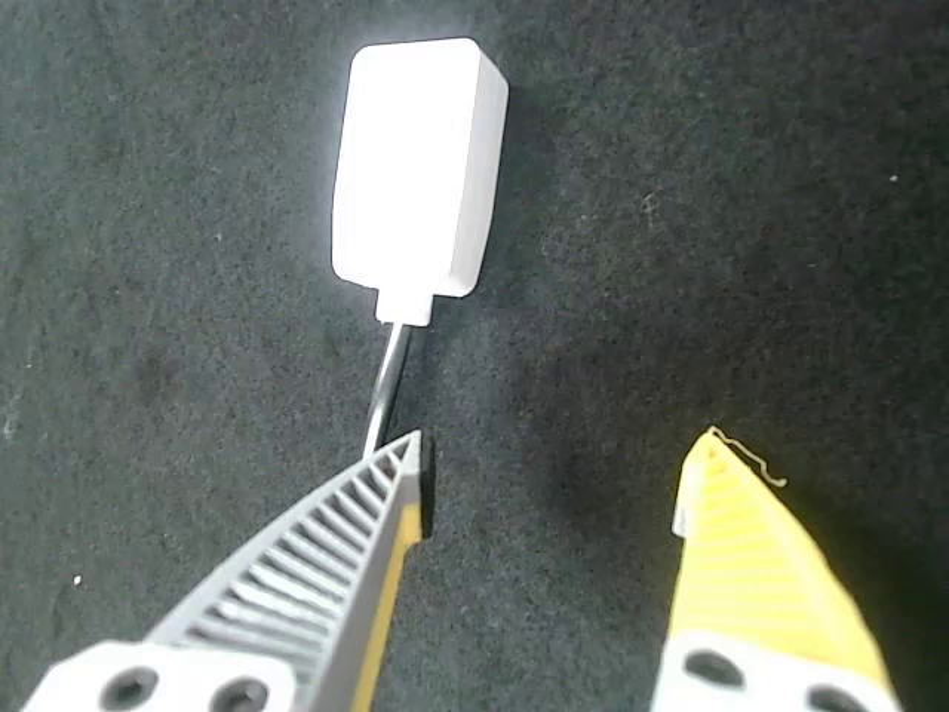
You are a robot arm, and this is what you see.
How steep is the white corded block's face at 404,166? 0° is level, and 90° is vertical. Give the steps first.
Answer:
Normal (right, down, forward): (-0.39, -0.02, -0.92)
Up: (-0.35, -0.05, -0.93)
Result: 3 deg
